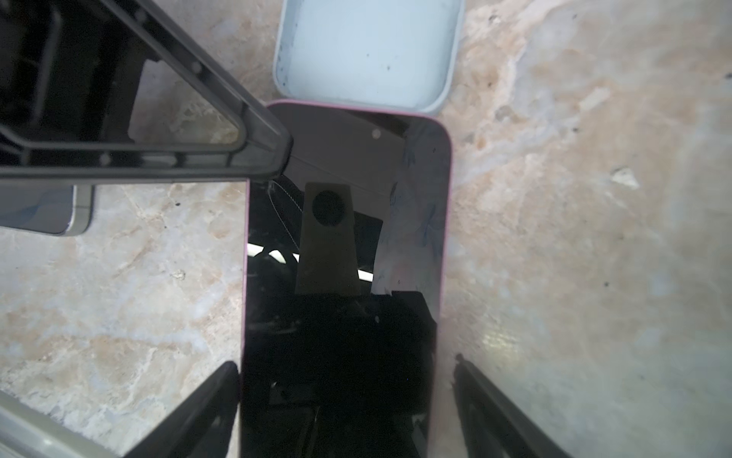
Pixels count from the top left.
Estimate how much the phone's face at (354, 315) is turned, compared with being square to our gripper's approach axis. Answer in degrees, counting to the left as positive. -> -2
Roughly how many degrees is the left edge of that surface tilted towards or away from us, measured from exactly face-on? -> 4° towards us
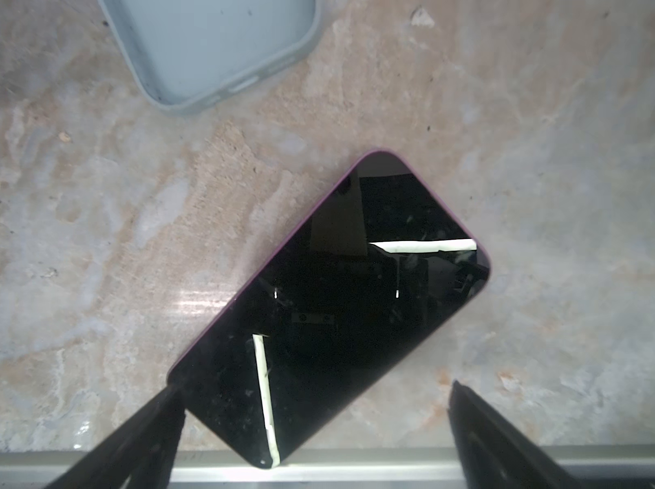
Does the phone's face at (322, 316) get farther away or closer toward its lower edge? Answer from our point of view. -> farther away
